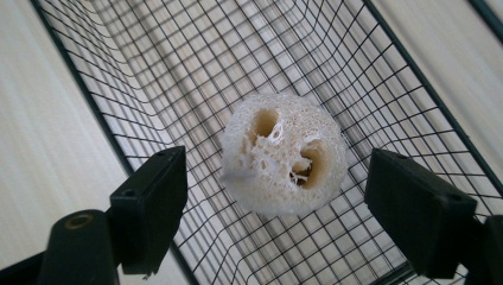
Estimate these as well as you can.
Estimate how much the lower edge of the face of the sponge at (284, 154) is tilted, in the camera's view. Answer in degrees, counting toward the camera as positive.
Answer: 9
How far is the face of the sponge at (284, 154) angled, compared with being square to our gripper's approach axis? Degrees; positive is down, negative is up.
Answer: -30
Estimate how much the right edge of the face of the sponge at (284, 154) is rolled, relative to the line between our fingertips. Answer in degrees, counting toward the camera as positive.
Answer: -6
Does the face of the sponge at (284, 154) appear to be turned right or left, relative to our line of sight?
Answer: Right
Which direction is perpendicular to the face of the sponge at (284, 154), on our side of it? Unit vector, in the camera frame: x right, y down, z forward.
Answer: [0.11, -0.20, -0.97]
